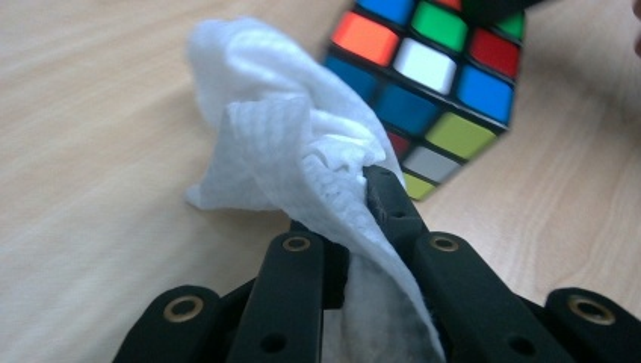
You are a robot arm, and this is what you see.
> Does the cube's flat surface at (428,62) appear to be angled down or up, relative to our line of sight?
Up
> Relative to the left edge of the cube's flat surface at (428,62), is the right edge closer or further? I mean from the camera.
Further
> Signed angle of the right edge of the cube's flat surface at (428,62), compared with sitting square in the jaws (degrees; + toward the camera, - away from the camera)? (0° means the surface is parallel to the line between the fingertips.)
-7
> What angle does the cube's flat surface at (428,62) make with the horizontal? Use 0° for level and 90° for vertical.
6°
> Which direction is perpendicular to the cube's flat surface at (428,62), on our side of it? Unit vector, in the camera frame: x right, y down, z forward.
x=0.12, y=-0.33, z=-0.94
